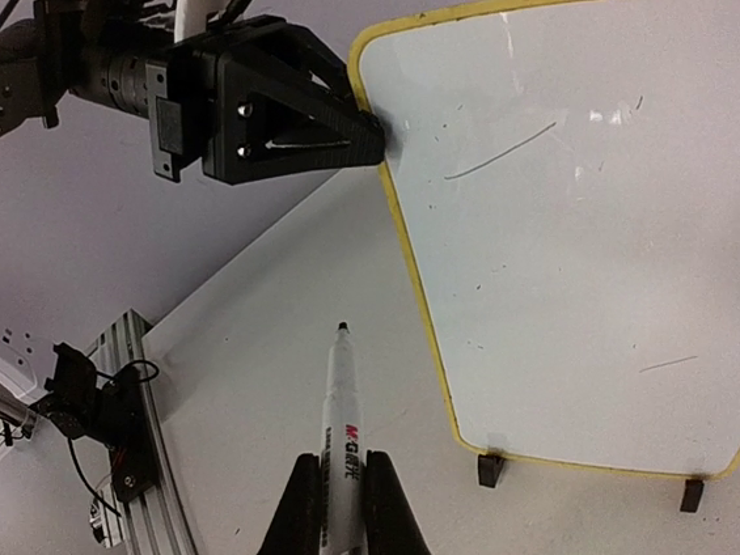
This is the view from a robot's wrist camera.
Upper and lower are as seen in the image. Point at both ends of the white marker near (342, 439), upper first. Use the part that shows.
(343, 323) and (342, 554)

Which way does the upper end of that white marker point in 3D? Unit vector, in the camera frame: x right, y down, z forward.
(-0.05, -0.47, 0.88)

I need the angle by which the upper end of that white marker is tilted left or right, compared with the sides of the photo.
0 deg.

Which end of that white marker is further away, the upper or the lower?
The upper end.

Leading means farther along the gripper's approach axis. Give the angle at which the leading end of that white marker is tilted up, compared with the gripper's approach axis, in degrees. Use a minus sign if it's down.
-3

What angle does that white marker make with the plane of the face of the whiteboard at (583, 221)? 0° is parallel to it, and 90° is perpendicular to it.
61 deg.

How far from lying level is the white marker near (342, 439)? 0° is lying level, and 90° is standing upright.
20 deg.

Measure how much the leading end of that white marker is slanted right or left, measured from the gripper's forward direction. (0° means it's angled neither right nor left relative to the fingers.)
0 deg.

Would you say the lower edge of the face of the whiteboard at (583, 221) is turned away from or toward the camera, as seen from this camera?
Away from the camera.

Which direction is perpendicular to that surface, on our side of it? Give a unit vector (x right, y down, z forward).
(-0.39, 0.61, -0.69)

